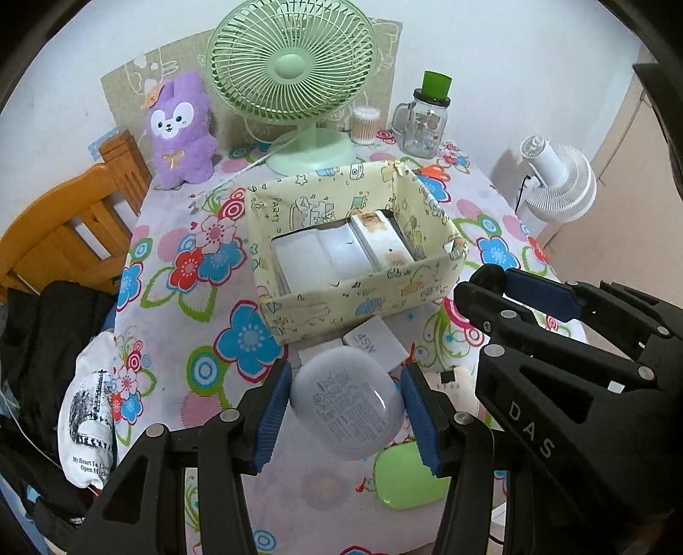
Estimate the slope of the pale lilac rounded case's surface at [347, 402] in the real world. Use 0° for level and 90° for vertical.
12°
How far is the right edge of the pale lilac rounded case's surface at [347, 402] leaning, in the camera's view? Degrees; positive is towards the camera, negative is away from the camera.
3
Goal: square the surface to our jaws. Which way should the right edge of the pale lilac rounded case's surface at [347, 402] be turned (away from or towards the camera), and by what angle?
turn it 5° away from the camera
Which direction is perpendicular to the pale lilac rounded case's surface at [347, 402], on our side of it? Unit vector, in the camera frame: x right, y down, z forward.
x=-0.08, y=-0.38, z=-0.92
